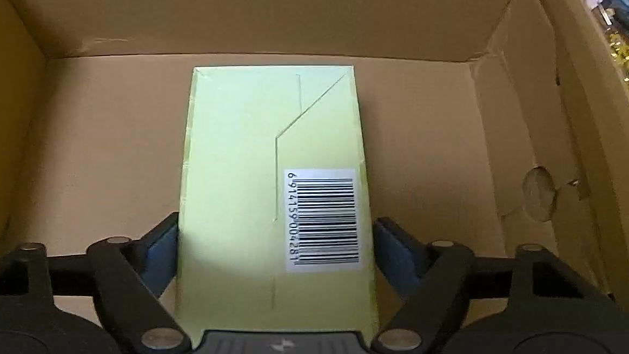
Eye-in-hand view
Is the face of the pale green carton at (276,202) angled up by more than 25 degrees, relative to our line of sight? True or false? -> false
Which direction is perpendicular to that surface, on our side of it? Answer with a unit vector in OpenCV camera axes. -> x=0.07, y=-0.33, z=-0.94
